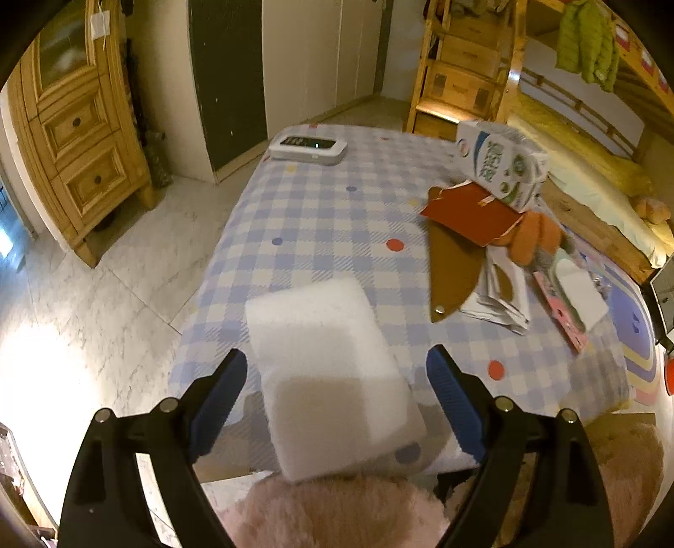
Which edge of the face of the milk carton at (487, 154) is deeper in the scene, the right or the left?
left
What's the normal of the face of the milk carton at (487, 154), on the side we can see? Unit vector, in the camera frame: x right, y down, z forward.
x=-0.87, y=0.33, z=-0.36
